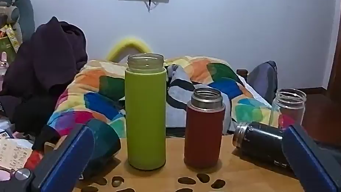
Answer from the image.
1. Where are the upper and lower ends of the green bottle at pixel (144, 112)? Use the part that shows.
(145, 53) and (146, 170)
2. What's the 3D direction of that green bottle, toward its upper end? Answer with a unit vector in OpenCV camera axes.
x=0.03, y=-0.95, z=-0.32
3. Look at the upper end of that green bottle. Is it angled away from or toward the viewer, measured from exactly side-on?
Toward the viewer.
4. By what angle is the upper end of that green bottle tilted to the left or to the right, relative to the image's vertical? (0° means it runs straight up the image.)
0 degrees.
